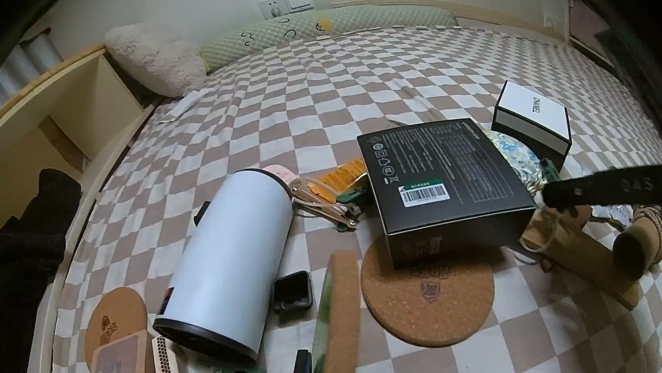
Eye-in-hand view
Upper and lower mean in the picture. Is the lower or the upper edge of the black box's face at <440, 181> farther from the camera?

The upper edge.

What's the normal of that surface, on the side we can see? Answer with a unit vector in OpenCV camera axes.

x=-0.29, y=-0.67, z=-0.68

